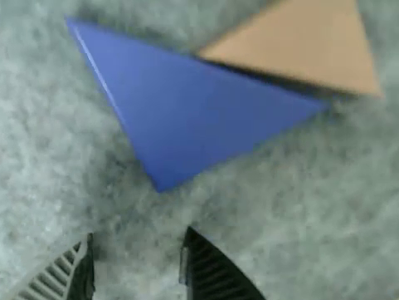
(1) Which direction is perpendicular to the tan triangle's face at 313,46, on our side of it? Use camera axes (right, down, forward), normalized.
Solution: [0.19, 0.27, -0.94]
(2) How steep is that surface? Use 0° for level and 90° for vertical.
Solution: 2°
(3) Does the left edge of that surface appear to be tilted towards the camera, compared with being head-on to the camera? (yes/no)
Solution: Yes
